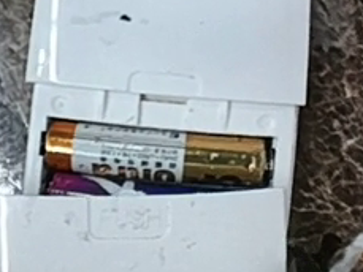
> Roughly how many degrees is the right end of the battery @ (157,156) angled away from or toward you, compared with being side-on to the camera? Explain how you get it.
Ends: right (270,164); left (45,144)
Axis, left to right (right, down, forward): x=1.00, y=0.09, z=0.01
Result: 2° toward me
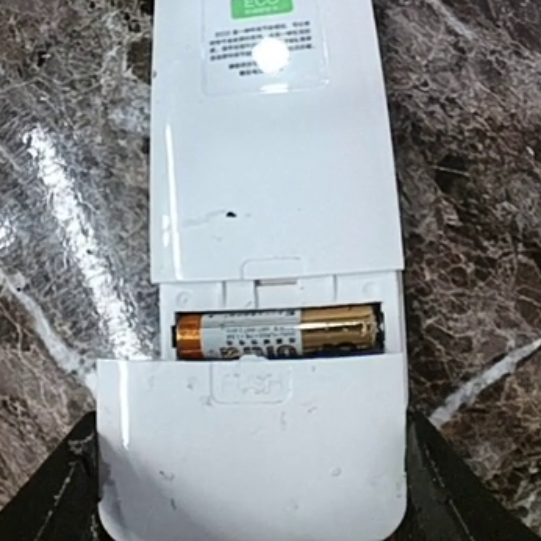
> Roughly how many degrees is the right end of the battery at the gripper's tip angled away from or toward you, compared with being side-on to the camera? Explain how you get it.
Ends: right (381,327); left (175,337)
Axis, left to right (right, down, forward): x=0.99, y=-0.06, z=-0.10
Result: 6° toward me
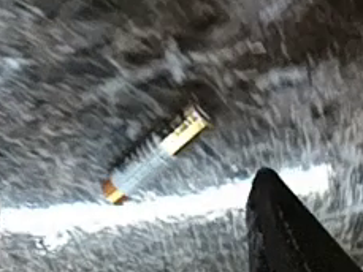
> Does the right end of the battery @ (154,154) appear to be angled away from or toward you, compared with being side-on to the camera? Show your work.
Ends: right (203,111); left (105,196)
Axis, left to right (right, down, forward): x=0.68, y=-0.61, z=-0.41
Result: Toward me
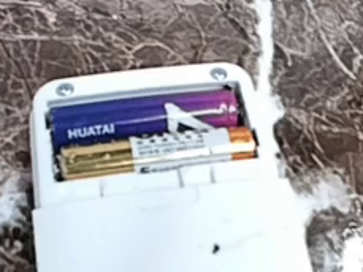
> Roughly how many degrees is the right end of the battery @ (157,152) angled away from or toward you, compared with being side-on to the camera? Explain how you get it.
Ends: right (255,141); left (59,166)
Axis, left to right (right, down, forward): x=0.98, y=-0.11, z=0.15
Result: 6° away from me
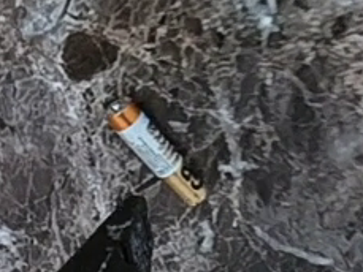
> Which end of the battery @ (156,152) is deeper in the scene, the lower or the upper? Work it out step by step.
Ends: upper (112,101); lower (201,202)
Axis, lower to upper (right, down, forward): x=-0.57, y=-0.69, z=-0.45
Result: The lower end
